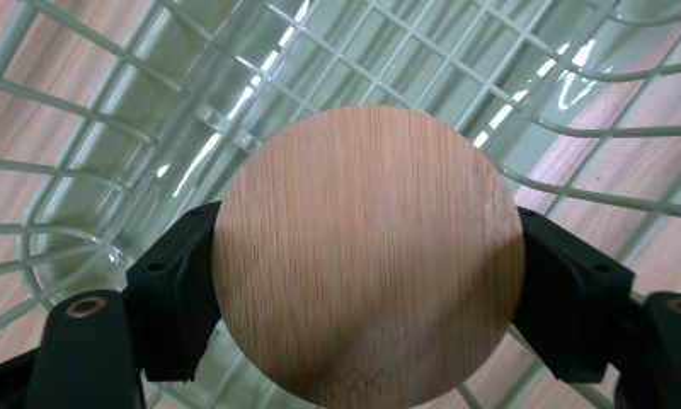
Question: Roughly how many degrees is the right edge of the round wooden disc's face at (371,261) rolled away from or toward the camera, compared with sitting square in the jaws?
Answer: 3 degrees toward the camera

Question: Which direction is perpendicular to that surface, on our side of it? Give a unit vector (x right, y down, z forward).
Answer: x=0.00, y=0.06, z=-1.00

